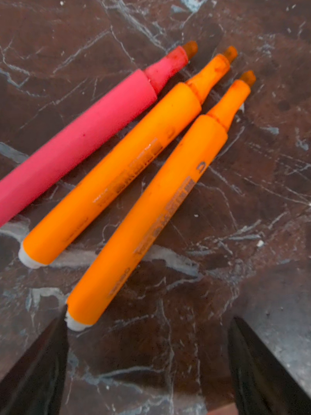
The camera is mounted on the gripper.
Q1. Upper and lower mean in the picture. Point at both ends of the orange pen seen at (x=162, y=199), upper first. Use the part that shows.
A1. (x=254, y=73) and (x=69, y=327)

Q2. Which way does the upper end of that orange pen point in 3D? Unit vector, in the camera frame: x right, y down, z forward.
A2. x=0.61, y=-0.79, z=-0.05

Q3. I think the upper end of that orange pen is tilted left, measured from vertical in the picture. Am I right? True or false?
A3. false

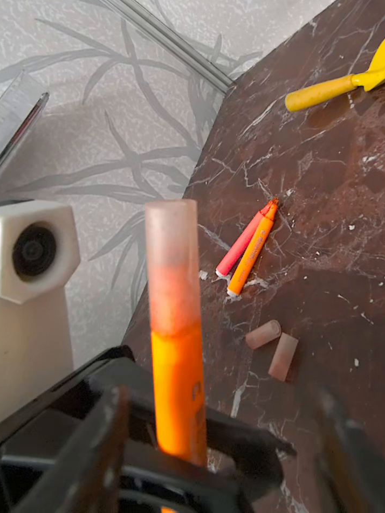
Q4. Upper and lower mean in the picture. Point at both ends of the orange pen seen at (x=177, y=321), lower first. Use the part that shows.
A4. (x=182, y=469) and (x=173, y=200)

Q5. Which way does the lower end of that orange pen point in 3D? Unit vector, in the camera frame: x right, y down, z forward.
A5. x=0.04, y=0.96, z=0.27

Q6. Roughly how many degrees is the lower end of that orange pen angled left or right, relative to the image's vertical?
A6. 2 degrees right

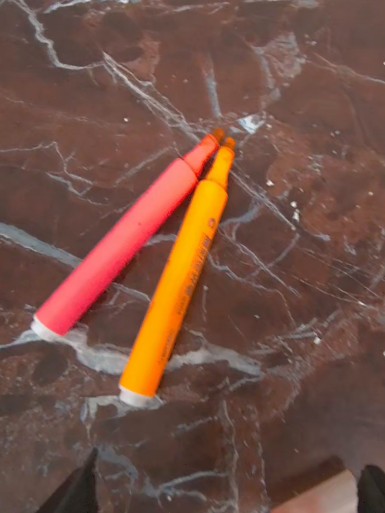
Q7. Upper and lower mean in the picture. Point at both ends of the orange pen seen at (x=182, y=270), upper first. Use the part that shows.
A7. (x=231, y=139) and (x=132, y=405)

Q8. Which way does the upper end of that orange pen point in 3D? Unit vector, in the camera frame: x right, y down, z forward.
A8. x=0.36, y=-0.91, z=0.21

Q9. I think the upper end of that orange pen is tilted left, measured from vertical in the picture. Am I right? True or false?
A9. false

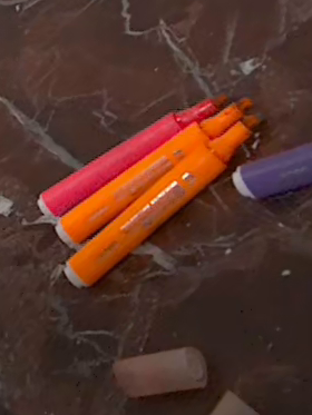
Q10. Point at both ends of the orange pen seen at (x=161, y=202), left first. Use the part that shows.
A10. (x=70, y=280) and (x=258, y=119)

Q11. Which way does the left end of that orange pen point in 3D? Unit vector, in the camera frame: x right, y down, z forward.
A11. x=-0.73, y=0.67, z=0.13

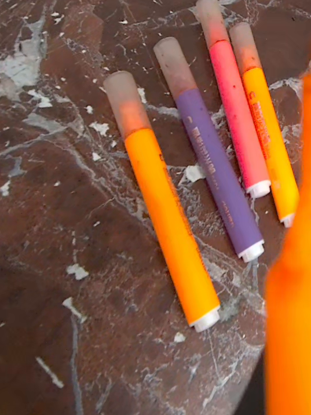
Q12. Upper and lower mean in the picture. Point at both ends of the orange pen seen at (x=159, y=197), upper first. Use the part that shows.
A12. (x=114, y=72) and (x=207, y=328)

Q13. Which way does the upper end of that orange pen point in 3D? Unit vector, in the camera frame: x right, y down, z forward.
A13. x=-0.37, y=-0.91, z=0.19

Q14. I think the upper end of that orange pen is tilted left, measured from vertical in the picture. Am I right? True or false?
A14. true

